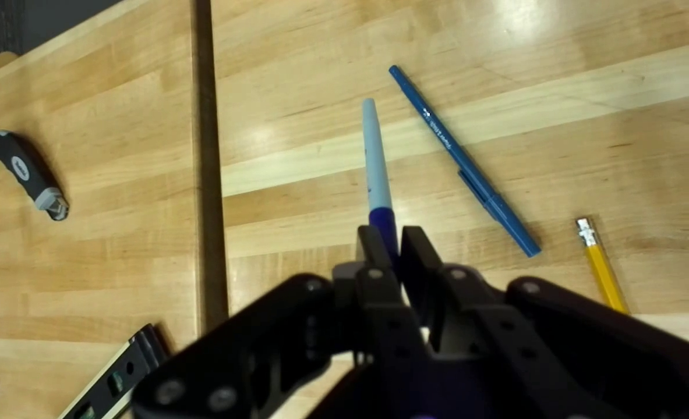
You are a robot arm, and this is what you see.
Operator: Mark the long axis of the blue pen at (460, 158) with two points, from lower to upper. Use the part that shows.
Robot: (533, 255) and (391, 66)
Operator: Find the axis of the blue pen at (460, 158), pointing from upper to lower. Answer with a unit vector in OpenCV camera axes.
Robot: (0.48, 0.81, -0.33)
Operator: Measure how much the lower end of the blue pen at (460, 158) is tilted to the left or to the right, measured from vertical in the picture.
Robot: Right by 37°.
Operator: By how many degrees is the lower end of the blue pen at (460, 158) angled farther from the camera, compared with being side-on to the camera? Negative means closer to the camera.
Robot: -18
